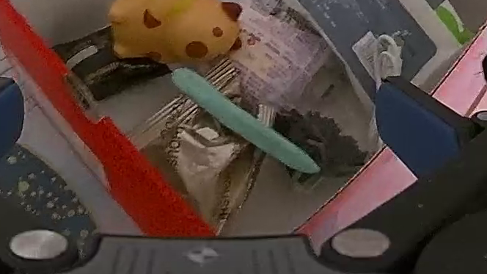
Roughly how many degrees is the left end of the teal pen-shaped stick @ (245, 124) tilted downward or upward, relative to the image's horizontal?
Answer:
upward by 36 degrees
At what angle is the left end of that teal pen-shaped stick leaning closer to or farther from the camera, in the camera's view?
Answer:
farther from the camera by 12 degrees
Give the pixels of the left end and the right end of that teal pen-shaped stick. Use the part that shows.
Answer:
(173, 71) and (317, 176)
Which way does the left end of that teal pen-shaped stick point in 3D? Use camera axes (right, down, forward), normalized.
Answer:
(-0.78, -0.59, 0.19)
